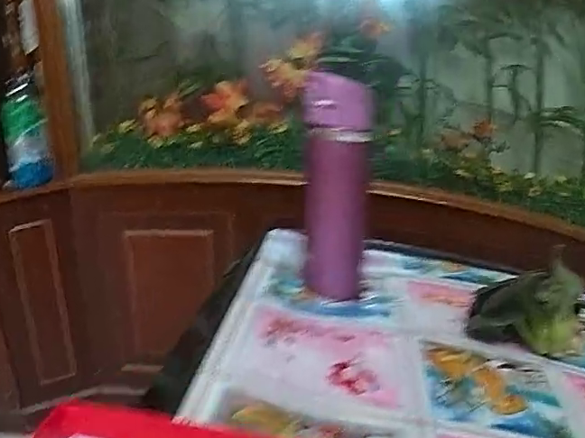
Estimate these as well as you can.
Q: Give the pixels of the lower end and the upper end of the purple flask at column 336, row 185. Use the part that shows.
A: column 332, row 299 and column 334, row 72
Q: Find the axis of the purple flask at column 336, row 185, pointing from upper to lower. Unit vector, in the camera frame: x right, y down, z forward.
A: [-0.02, 0.97, 0.25]
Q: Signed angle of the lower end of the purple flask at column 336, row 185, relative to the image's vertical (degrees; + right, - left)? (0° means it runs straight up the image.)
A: 0
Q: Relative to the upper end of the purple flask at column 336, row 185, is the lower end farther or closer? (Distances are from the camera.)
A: Farther
